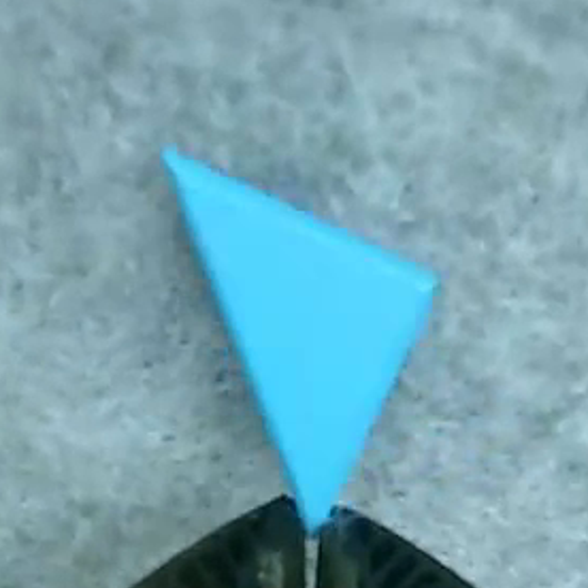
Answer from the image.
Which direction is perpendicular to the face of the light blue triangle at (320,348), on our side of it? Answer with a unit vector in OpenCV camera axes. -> (-0.08, 0.31, -0.95)
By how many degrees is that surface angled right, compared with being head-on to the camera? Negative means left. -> -4
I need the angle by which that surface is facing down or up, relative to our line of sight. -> 21 deg down
